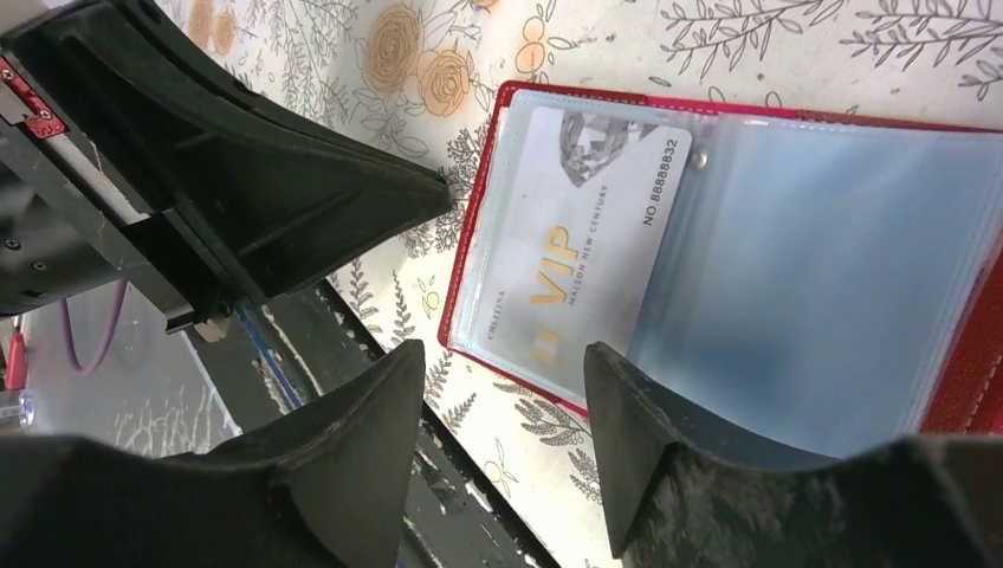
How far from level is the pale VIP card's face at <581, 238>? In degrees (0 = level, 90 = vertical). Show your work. Normal (right, down, forward): x=-0.61, y=0.01, z=-0.79
Up: x=-0.62, y=0.02, z=-0.78
Result: 1°
